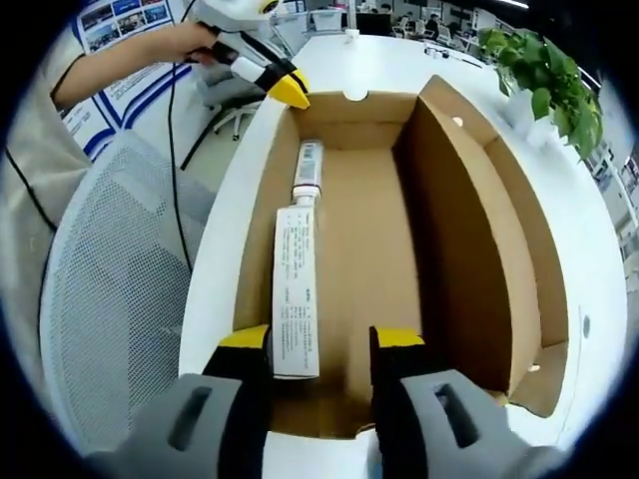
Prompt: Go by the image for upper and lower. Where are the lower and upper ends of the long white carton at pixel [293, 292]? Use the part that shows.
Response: [295, 378] and [295, 205]

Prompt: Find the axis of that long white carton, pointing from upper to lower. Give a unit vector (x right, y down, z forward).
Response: x=0.04, y=0.87, z=-0.49

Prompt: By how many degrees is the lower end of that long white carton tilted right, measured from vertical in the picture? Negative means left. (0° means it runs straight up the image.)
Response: 0

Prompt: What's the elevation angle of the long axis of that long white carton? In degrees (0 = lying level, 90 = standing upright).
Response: 2°

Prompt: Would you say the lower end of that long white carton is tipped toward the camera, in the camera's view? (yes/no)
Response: Yes

